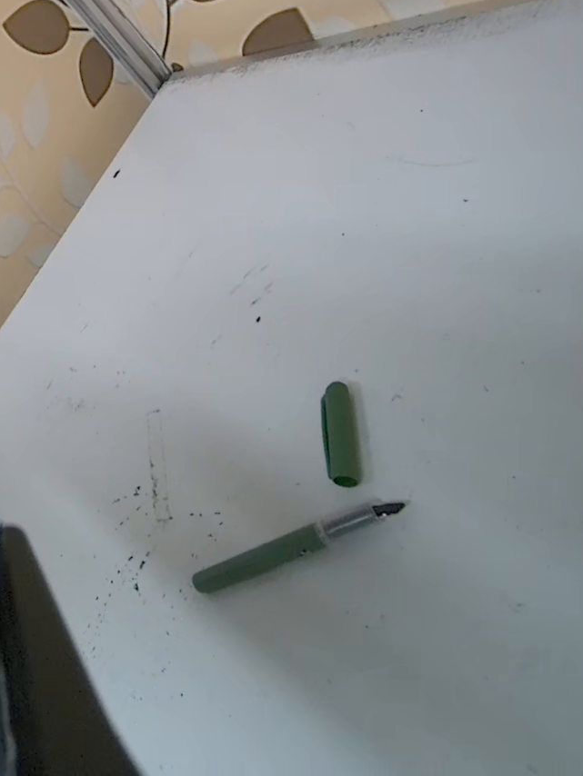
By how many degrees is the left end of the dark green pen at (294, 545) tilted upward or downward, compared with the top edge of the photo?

Down by 23°

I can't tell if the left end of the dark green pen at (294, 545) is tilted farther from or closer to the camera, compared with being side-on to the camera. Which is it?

Farther

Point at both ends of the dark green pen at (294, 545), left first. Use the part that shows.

(194, 587) and (402, 499)

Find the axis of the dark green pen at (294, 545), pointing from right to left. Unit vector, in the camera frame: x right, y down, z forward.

(-0.84, 0.52, 0.18)

